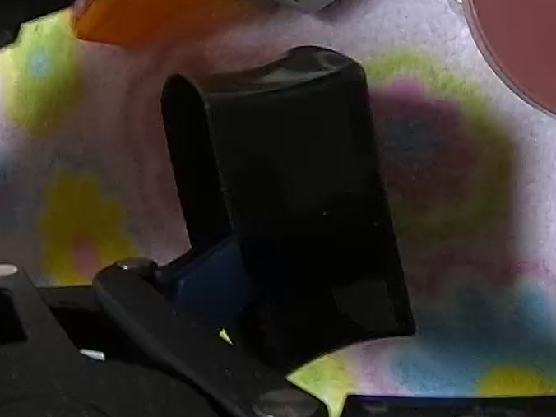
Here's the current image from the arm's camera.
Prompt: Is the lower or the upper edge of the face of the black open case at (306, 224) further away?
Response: lower

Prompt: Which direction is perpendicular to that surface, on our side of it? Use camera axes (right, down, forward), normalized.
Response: (-0.01, 0.31, -0.95)

